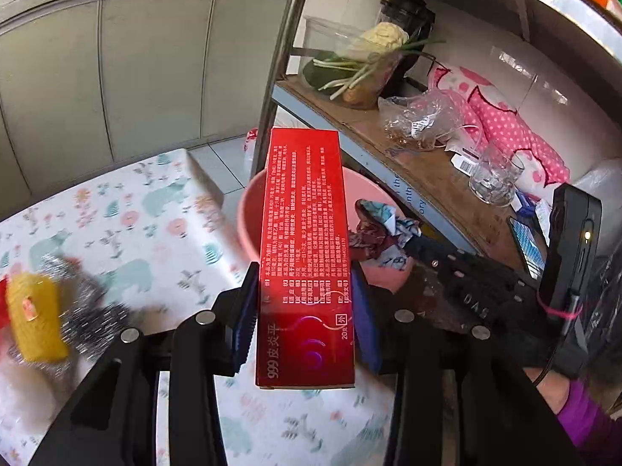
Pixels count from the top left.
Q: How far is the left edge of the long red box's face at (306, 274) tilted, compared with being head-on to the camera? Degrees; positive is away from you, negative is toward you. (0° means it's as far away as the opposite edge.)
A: -2
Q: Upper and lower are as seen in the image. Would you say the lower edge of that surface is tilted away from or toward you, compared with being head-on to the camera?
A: Toward.
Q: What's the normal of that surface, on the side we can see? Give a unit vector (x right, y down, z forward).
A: x=0.06, y=-0.39, z=-0.92
